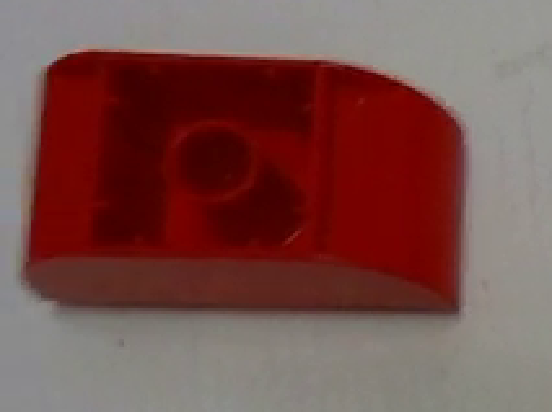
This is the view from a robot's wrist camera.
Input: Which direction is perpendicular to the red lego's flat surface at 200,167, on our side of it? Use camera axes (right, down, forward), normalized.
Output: [-0.38, -0.37, -0.85]
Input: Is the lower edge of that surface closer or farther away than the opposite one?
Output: closer
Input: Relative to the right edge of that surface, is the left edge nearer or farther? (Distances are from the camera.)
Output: farther
